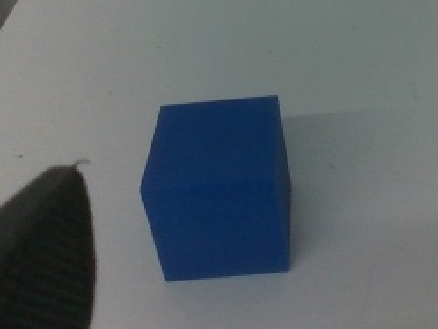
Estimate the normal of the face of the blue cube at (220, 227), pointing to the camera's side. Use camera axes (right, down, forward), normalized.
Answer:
x=-0.02, y=0.68, z=-0.73
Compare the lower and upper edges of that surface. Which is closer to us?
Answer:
upper
